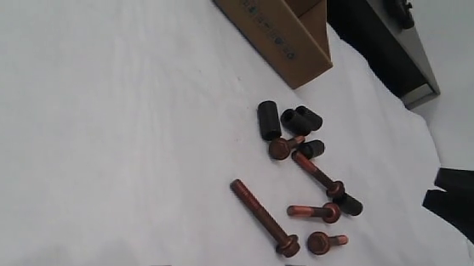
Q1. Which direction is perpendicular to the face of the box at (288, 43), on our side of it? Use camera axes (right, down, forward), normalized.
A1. x=-0.05, y=0.72, z=-0.70

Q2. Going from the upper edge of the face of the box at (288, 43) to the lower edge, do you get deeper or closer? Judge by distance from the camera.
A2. Deeper.

